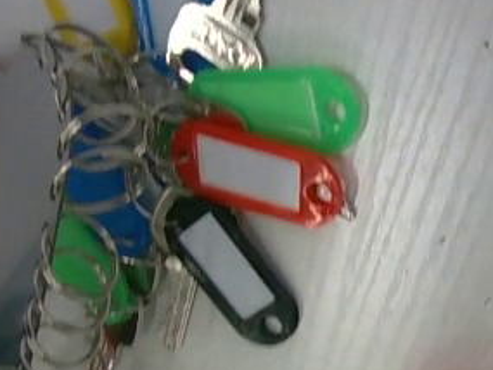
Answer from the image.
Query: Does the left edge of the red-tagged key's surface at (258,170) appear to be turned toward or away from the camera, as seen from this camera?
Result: away
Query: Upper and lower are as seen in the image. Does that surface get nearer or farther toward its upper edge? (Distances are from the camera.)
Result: nearer
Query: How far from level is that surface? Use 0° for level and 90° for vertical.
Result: 12°
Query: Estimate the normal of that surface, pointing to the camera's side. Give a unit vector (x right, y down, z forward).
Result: x=-0.49, y=0.32, z=-0.81
